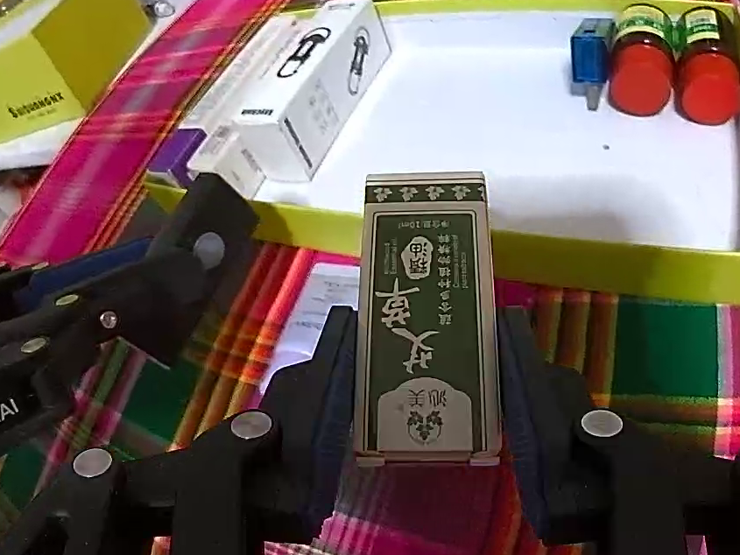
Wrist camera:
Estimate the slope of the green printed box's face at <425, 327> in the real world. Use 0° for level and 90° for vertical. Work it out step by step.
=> Normal (right, down, forward): x=-0.15, y=-0.41, z=-0.90
Up: x=-0.34, y=-0.53, z=-0.78
Result: 14 degrees
